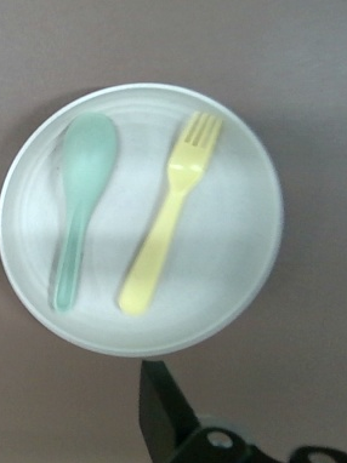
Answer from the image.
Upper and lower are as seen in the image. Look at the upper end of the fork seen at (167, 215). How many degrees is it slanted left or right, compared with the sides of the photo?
21 degrees right.
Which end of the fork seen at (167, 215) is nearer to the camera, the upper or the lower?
Upper.
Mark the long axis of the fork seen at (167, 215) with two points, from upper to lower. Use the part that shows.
(207, 113) and (128, 314)
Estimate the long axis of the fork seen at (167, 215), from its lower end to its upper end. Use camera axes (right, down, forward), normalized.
(0.36, -0.92, -0.18)
